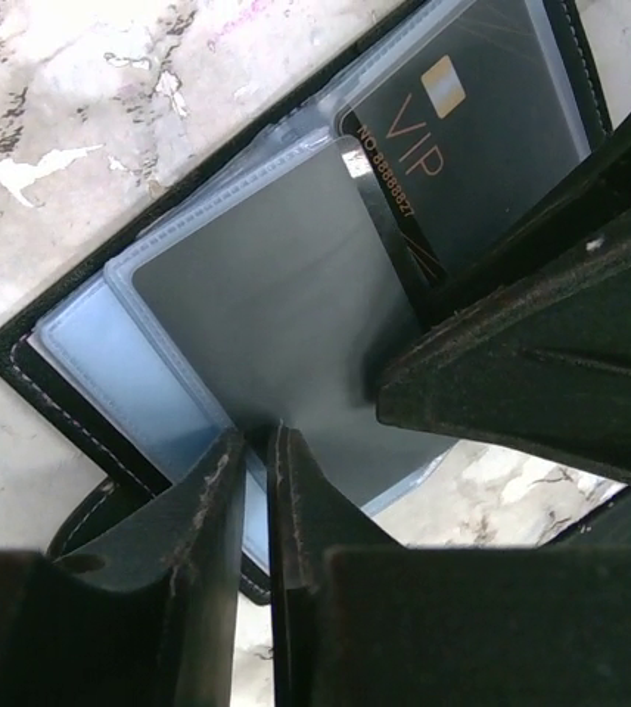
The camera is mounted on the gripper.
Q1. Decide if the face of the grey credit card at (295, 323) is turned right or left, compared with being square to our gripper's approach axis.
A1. right

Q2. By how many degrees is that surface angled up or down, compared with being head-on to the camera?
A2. down by 16°

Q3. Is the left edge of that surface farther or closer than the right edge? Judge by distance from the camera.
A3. closer

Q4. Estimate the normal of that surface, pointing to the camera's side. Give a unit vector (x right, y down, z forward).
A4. (0.38, 0.31, -0.87)

